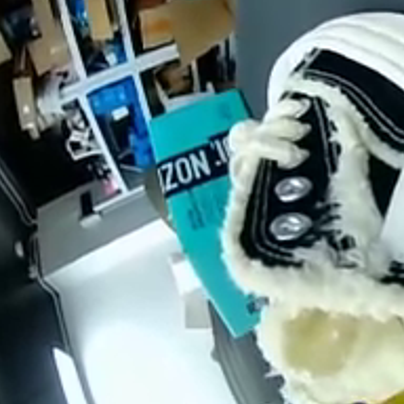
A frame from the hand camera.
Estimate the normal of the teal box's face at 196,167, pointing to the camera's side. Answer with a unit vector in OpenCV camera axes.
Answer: (-0.20, -0.55, -0.81)
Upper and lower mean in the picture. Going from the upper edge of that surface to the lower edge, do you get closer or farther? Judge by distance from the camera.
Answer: closer
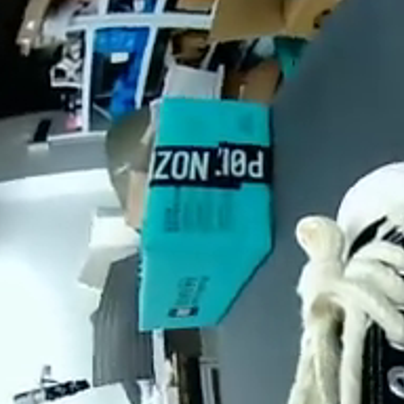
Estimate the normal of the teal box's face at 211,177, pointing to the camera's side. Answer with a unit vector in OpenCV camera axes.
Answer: (0.17, -0.50, -0.85)
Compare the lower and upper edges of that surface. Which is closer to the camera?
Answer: lower
